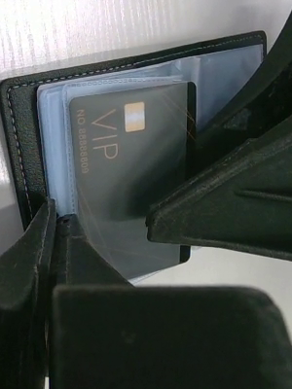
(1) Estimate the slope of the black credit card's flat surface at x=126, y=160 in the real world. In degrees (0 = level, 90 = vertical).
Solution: 10 degrees
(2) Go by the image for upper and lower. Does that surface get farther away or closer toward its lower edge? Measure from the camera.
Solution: farther away
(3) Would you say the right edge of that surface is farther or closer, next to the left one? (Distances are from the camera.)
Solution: farther
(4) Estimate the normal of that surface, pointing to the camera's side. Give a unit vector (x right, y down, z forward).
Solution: [0.56, 0.31, -0.77]
